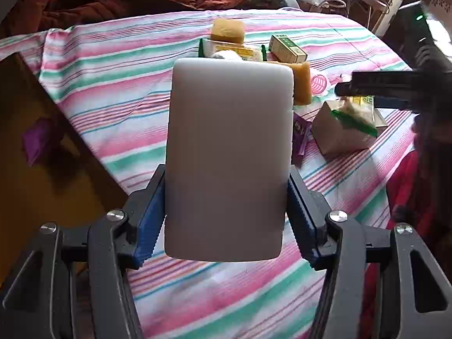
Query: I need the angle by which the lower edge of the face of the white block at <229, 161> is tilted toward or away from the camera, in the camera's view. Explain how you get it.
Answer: Normal (right, down, forward): x=0.04, y=0.09, z=-0.99
Result: Away by 3°.
